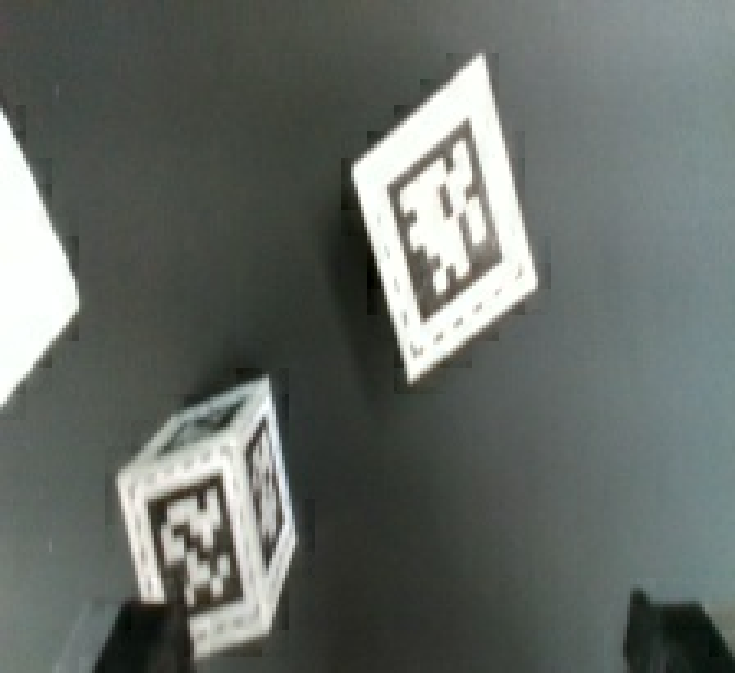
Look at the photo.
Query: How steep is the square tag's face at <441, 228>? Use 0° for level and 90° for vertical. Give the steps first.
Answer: Normal (right, down, forward): (-0.08, 0.20, -0.98)
Up: (-0.08, 0.20, -0.98)
Result: 0°
